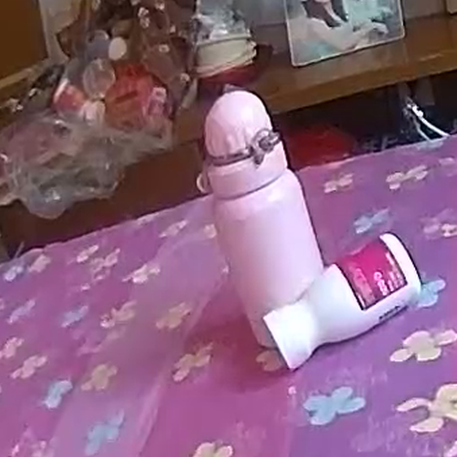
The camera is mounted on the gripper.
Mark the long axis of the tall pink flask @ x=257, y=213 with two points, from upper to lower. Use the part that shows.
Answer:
x=226, y=92 and x=297, y=332
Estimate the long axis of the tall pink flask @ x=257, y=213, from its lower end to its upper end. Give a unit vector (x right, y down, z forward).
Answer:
[-0.34, -0.92, -0.18]
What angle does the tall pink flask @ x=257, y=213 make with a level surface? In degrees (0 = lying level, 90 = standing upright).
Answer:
82°
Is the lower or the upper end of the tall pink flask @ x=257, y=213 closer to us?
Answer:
the upper end
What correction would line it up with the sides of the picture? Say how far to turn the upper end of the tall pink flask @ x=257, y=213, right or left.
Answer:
turn it right by 16°
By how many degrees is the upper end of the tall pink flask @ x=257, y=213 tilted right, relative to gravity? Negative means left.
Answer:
1
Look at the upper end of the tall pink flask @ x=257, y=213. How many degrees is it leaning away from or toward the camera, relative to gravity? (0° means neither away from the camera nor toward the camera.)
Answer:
away from the camera by 7°
